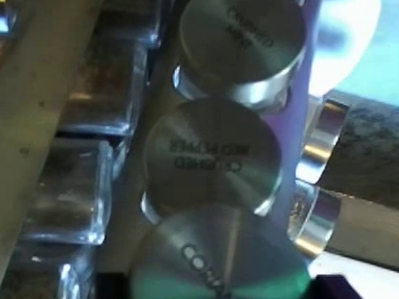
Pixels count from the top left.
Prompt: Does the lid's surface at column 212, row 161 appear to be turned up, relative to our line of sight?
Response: yes

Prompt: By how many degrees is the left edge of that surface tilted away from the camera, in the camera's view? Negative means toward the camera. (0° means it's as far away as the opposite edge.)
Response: -5

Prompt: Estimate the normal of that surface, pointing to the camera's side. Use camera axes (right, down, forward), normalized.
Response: x=0.06, y=-0.40, z=-0.92

